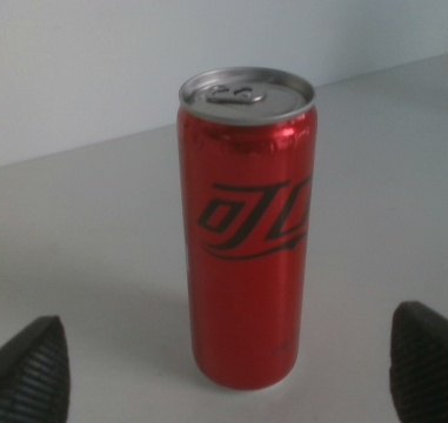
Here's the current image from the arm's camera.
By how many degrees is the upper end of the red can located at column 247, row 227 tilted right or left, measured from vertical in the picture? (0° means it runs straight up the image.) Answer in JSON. {"direction": "none", "degrees": 0}
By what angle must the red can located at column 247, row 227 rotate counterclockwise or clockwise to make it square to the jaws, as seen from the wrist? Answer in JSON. {"turn": "none", "degrees": 0}
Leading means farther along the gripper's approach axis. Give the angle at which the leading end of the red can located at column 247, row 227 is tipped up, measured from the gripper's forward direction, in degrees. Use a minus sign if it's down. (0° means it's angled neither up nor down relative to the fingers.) -75
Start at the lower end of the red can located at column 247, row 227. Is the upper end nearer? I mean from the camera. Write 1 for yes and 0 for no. 1
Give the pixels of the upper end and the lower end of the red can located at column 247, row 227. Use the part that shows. column 248, row 68 and column 247, row 389
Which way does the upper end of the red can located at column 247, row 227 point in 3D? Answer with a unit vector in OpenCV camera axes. [-0.02, -0.81, -0.59]
